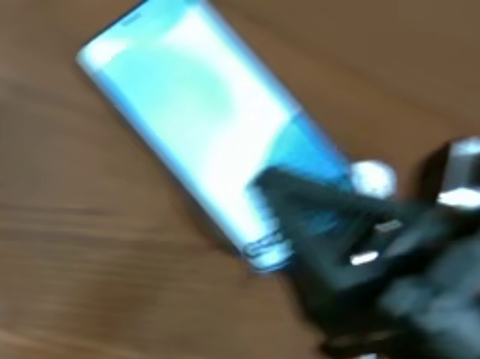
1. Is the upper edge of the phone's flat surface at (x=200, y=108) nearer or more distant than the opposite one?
More distant.
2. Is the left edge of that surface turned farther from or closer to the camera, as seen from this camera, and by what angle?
Closer by 16 degrees.
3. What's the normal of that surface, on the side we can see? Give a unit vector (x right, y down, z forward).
[0.31, -0.32, -0.89]
